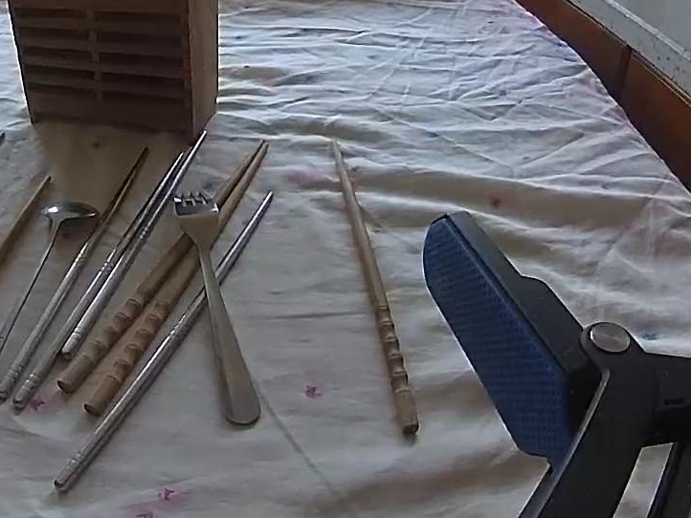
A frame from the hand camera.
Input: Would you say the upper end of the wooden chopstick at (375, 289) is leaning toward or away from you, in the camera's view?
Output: Away.
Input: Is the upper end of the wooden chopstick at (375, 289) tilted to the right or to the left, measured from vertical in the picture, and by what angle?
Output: 15° left.
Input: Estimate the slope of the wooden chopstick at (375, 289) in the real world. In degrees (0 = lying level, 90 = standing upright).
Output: 0°.
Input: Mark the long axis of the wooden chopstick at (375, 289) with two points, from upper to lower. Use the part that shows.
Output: (332, 142) and (411, 435)
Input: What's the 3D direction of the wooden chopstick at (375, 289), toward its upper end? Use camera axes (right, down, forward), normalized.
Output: (-0.17, -0.66, 0.73)
